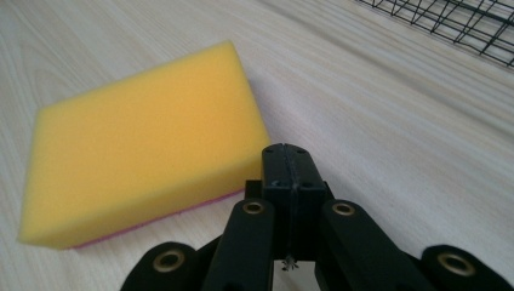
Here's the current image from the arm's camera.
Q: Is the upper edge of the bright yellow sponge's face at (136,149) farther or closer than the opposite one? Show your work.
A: Normal (right, down, forward): (-0.15, -0.44, -0.89)
Result: farther
